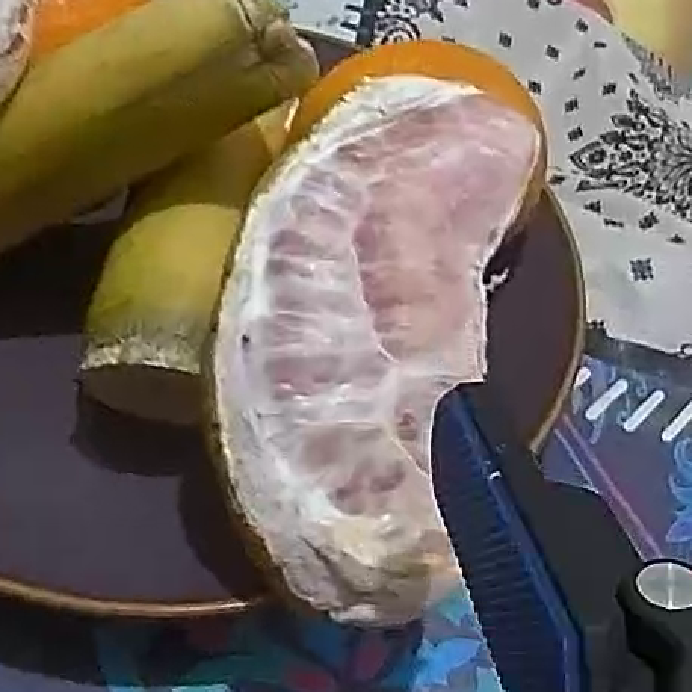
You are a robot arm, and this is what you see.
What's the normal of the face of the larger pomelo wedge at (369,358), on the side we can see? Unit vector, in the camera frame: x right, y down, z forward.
x=0.14, y=-0.43, z=-0.89
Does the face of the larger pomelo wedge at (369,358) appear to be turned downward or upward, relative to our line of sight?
Up.
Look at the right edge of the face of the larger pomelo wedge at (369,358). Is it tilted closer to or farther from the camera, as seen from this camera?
Farther.
